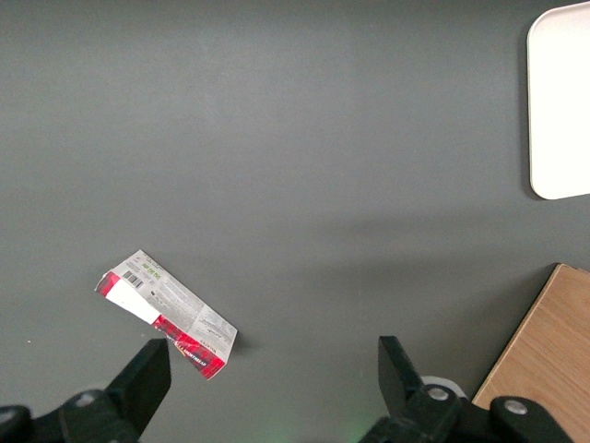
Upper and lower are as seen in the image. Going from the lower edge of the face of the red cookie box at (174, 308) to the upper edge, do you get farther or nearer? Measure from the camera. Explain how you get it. Normal (right, down, forward): (0.69, -0.70, -0.18)
Result: Farther.
